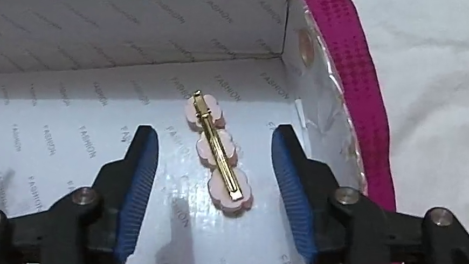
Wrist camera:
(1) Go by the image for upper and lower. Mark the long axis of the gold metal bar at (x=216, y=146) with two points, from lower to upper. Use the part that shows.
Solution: (x=238, y=200) and (x=194, y=92)
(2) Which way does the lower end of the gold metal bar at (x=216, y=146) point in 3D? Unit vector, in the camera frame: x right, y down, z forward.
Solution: [0.37, 0.83, -0.43]
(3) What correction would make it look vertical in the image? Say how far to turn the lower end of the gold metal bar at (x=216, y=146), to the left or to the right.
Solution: turn it 22 degrees to the left
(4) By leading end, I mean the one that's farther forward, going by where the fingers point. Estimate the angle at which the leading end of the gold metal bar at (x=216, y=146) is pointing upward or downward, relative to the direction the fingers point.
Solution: 33 degrees upward
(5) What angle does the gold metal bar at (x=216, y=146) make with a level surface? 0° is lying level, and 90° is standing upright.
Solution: 3 degrees
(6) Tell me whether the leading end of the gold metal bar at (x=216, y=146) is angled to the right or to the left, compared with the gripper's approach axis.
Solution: to the left
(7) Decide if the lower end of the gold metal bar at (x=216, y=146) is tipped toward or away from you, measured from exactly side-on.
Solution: toward me
